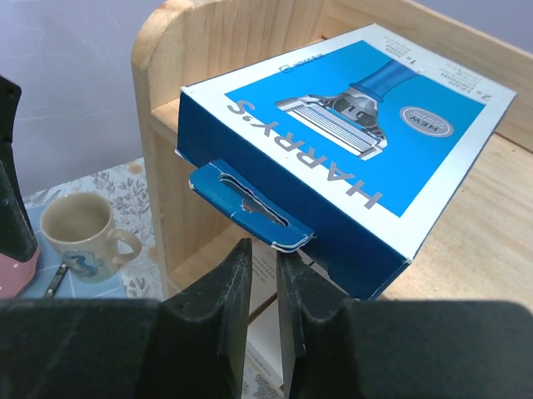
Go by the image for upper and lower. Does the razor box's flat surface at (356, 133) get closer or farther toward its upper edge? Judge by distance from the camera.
Farther.
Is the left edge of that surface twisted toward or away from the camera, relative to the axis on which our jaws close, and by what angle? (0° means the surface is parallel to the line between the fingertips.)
12 degrees toward.
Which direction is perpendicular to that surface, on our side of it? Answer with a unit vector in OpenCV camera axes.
(0.21, -0.64, -0.74)
